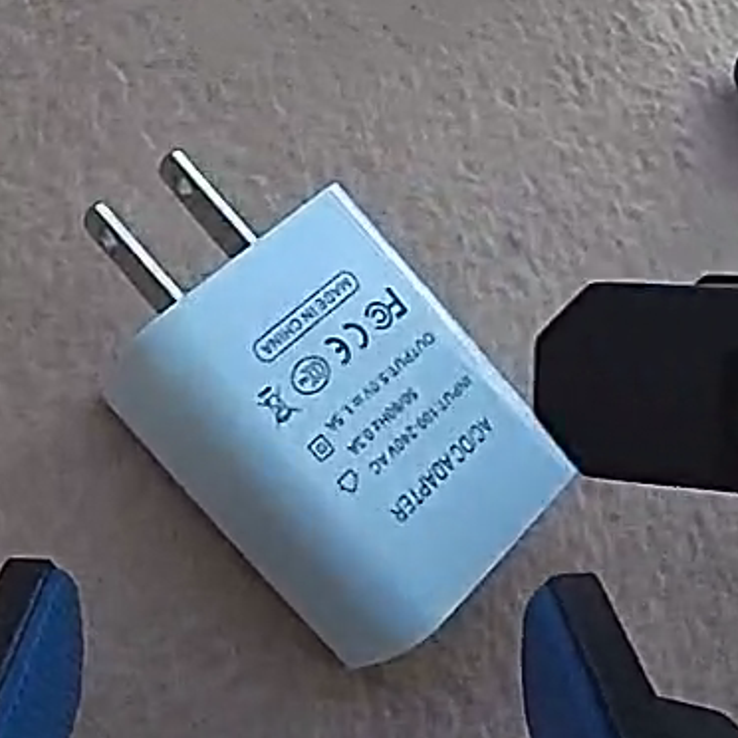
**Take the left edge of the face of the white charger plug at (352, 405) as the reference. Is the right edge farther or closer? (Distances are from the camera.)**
farther

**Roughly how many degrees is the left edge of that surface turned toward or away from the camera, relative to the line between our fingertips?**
20° toward the camera

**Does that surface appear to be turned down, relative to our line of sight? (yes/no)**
no

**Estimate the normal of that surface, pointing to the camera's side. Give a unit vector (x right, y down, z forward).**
x=0.40, y=-0.31, z=-0.86

